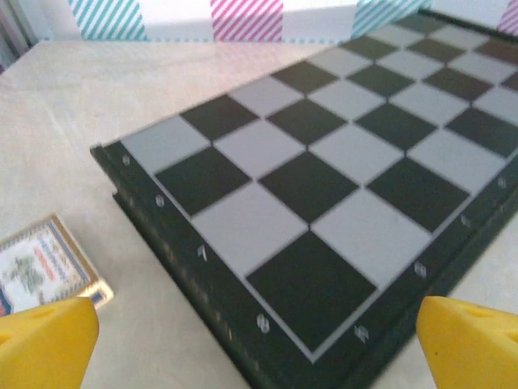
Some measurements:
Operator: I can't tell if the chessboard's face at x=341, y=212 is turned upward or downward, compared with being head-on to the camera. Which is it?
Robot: Up.
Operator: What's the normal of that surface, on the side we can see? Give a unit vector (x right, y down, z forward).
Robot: (0.01, -0.66, -0.75)
